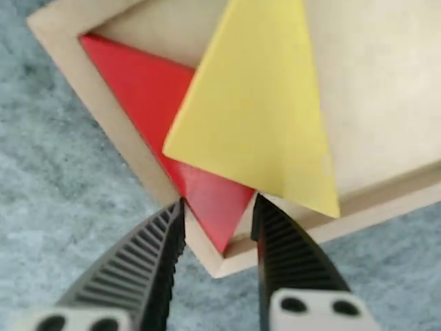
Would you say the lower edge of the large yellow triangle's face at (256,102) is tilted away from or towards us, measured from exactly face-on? away from us
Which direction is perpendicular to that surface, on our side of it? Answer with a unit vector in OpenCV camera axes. x=0.06, y=0.56, z=-0.83
